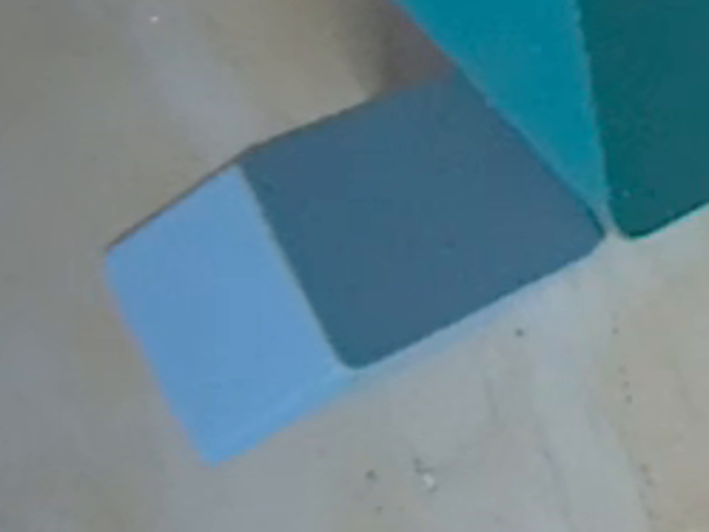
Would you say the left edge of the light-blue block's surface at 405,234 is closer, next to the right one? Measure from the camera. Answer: Yes
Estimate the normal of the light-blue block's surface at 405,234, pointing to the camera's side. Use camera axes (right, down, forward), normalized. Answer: (0.40, -0.28, -0.87)
